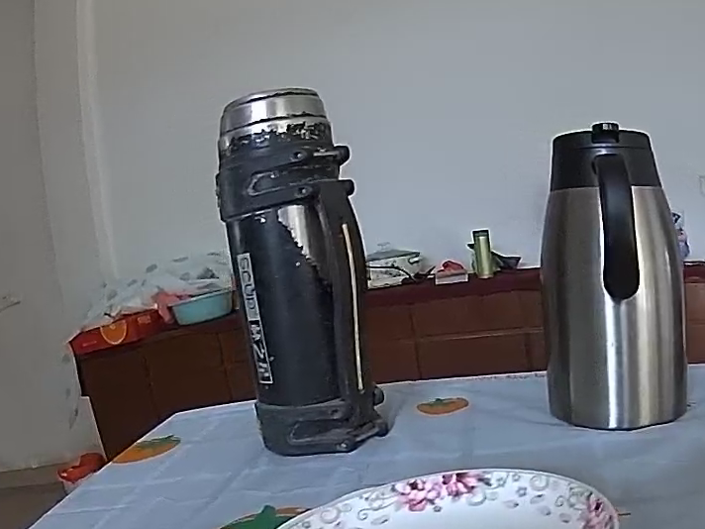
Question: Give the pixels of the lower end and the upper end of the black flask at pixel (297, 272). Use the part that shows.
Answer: (323, 457) and (280, 88)

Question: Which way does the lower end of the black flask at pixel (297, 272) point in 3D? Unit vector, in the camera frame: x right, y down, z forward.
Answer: [0.12, 0.99, 0.03]

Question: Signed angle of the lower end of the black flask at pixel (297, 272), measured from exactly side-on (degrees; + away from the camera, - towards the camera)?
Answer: 2

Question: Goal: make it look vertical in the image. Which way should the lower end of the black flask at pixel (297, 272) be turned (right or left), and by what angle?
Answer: Turn it left by 7°.

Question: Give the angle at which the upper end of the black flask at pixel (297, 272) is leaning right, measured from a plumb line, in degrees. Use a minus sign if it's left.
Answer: 2

